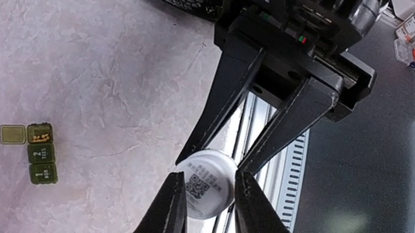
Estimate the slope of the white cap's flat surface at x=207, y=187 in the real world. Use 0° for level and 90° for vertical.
24°
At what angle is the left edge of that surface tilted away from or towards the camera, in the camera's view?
6° away from the camera
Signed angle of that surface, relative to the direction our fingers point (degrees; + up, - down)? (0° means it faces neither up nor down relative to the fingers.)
41
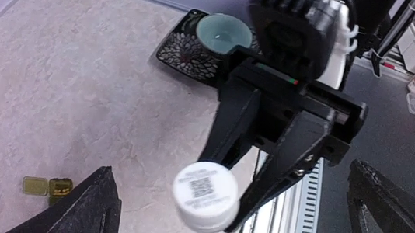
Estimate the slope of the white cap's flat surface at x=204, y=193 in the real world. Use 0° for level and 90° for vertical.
9°
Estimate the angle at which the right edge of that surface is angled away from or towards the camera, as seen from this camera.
1° towards the camera
